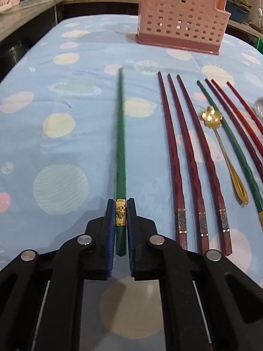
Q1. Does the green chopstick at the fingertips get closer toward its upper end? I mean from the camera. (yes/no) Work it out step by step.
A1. Ends: upper [120, 68]; lower [121, 256]
Axis, lower to upper (right, down, forward): (-0.04, -0.85, 0.53)
Result: No.

